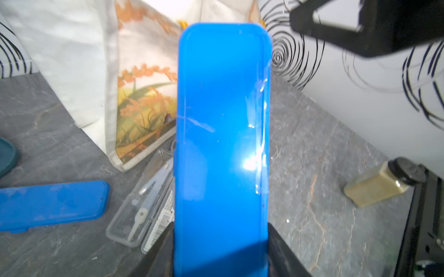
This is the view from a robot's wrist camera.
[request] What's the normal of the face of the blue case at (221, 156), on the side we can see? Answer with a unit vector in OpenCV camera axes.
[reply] [-0.02, -0.03, -1.00]
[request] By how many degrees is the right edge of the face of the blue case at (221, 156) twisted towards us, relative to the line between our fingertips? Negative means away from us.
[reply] 2
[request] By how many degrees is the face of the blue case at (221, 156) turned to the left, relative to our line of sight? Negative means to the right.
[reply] 1
